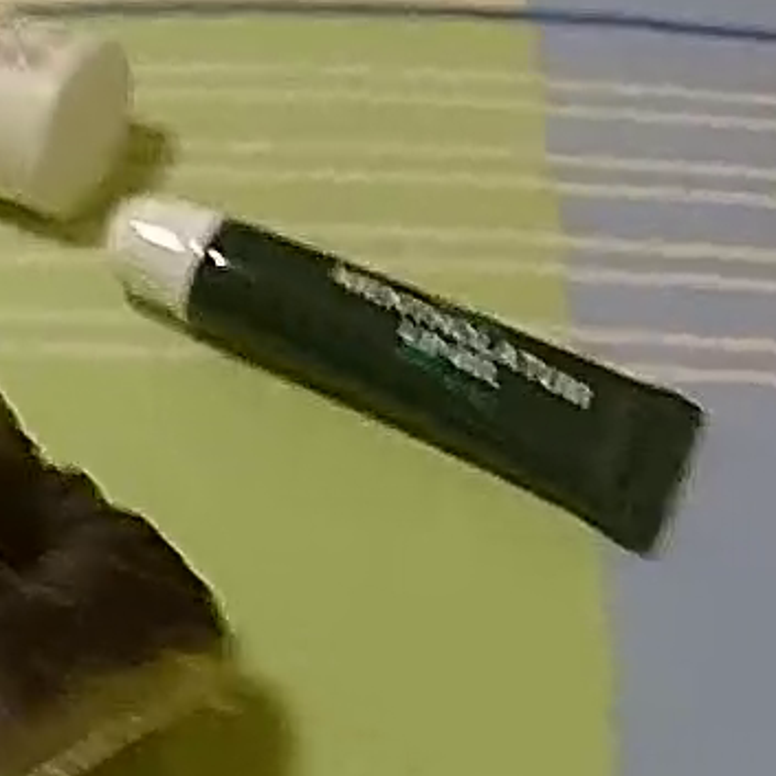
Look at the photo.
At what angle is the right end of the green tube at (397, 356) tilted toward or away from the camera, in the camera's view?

Toward the camera by 6 deg

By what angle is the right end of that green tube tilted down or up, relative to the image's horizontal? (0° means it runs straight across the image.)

Down by 24 deg

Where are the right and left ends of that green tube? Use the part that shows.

(683, 492) and (104, 233)

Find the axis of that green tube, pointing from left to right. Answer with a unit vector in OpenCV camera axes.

x=0.91, y=0.40, z=-0.09

